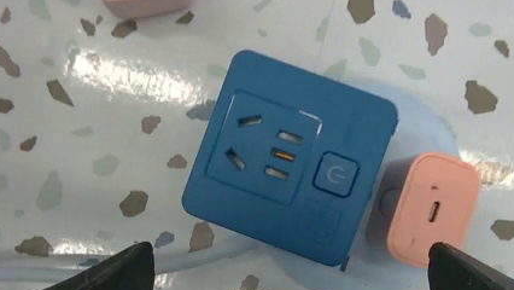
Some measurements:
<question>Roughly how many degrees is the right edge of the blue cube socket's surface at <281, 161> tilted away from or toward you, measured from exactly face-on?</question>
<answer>3° toward</answer>
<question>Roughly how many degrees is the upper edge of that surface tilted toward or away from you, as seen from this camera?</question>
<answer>4° away</answer>
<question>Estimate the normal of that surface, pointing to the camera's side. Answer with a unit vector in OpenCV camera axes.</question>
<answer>(-0.10, -0.10, -0.99)</answer>
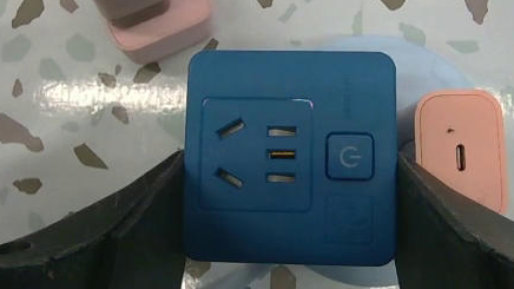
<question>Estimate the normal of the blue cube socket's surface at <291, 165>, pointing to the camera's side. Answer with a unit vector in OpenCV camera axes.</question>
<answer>(-0.12, -0.03, -0.99)</answer>
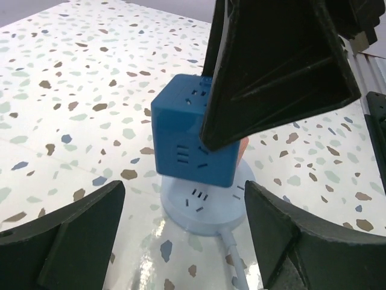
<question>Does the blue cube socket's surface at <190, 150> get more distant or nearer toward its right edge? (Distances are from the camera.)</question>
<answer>nearer</answer>
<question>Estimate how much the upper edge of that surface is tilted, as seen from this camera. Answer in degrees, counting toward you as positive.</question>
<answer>33</answer>
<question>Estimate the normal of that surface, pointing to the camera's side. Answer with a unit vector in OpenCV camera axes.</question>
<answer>(-0.22, 0.52, -0.83)</answer>
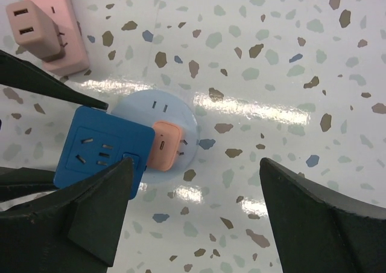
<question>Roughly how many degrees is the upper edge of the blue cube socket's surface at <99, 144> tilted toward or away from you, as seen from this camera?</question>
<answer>7° toward</answer>
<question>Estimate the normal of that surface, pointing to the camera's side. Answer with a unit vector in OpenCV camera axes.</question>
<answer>(0.36, 0.09, -0.93)</answer>
